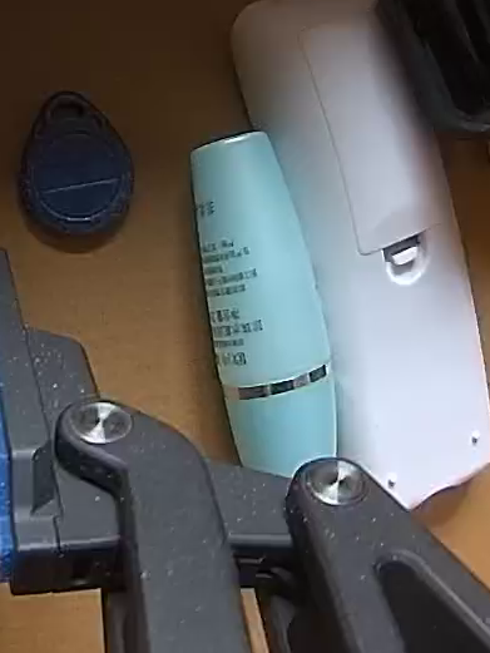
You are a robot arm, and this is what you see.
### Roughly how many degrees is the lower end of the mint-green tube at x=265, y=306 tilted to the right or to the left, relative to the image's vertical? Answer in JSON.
{"direction": "right", "degrees": 13}

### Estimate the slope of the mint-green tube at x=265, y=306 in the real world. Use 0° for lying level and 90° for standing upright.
4°.

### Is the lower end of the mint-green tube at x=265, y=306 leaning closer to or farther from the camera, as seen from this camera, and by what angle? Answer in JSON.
{"direction": "farther", "degrees": 5}

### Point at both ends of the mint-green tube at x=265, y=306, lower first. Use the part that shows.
x=297, y=473 and x=222, y=139

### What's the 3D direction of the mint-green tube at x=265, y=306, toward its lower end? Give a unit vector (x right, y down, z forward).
[0.24, 0.96, 0.11]

